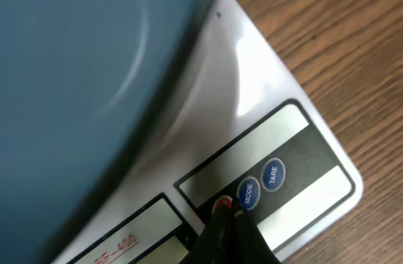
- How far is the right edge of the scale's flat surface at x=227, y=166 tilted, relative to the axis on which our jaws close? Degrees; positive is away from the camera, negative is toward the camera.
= 2
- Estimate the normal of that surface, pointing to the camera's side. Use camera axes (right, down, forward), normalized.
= x=-0.10, y=0.04, z=-0.99
